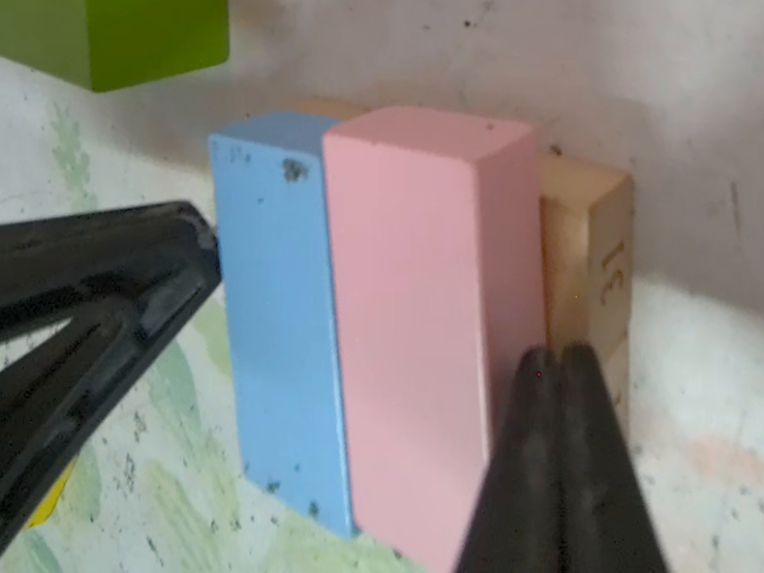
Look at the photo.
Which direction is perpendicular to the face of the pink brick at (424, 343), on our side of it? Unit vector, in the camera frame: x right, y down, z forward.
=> (-0.67, 0.41, -0.62)
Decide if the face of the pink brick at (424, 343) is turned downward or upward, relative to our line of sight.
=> Down.
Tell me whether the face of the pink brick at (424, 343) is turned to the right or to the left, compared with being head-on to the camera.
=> Left.
